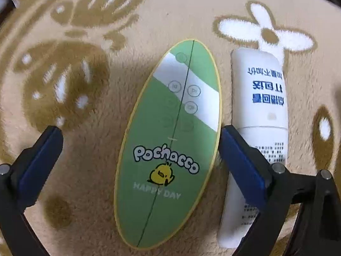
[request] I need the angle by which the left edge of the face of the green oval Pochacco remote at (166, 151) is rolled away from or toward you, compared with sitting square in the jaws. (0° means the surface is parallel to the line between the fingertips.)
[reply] 7° away from me
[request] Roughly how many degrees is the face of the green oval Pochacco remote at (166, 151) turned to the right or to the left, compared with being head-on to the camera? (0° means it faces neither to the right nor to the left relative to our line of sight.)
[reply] 1° to the right
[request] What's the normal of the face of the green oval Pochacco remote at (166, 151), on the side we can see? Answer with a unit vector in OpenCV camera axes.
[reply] (0.03, -0.25, -0.97)
